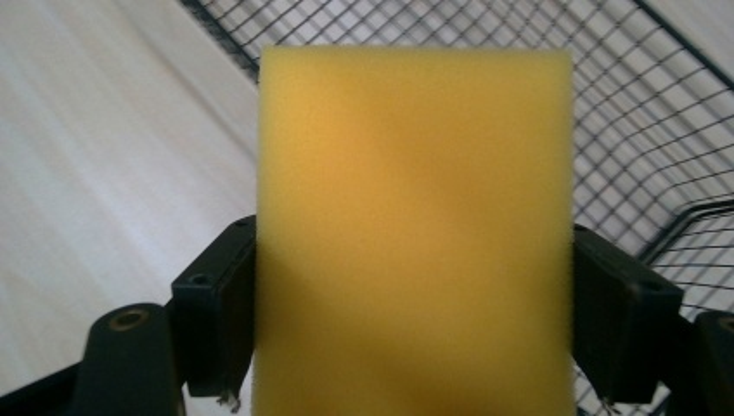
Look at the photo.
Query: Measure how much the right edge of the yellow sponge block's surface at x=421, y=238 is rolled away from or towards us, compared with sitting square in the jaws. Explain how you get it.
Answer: Normal (right, down, forward): (0.00, 0.03, -1.00)
Line between the fingertips: (1.00, 0.01, 0.01)
Result: 1 degree towards us
